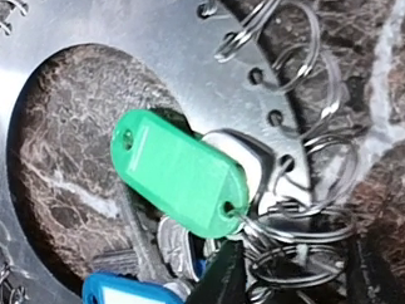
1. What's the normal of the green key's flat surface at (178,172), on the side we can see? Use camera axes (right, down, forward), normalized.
(-0.53, 0.05, -0.85)
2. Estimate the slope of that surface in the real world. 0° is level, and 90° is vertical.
4°
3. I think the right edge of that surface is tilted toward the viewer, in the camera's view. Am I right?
yep
